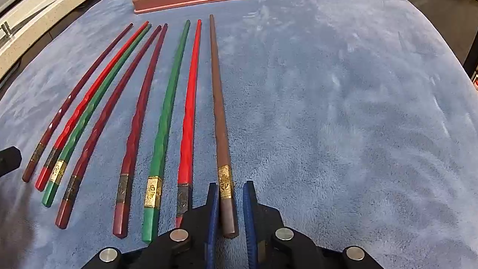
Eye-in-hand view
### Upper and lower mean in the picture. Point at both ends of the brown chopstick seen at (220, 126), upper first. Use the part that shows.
(212, 14) and (231, 238)

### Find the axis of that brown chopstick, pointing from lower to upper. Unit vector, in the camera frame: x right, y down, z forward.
[-0.12, -0.80, 0.59]

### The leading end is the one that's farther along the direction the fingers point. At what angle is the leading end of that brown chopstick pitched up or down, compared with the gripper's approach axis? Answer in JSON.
{"direction": "up", "degrees": 38}

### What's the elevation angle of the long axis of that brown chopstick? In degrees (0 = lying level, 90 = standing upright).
0°.

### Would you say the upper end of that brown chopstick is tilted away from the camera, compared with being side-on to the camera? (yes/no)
Yes.

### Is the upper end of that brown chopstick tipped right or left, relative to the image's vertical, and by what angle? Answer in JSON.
{"direction": "left", "degrees": 5}

